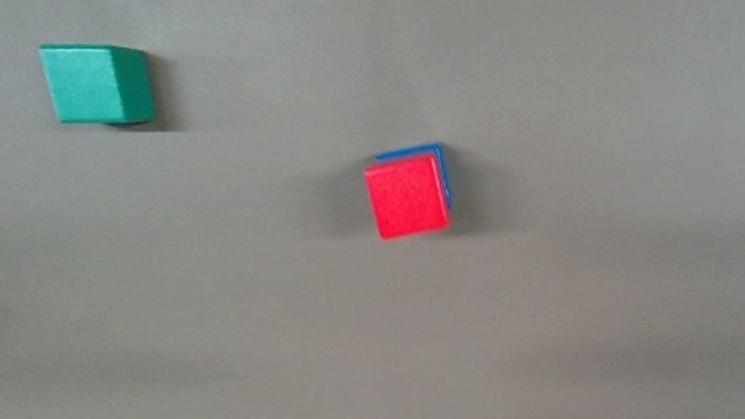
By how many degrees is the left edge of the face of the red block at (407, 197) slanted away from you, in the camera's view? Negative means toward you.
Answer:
5
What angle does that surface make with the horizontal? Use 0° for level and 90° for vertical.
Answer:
2 degrees.
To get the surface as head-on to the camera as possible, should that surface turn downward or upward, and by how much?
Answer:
Turn it upward by 7 degrees.
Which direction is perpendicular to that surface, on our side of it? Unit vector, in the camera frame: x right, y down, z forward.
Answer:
[-0.14, 0.13, -0.98]
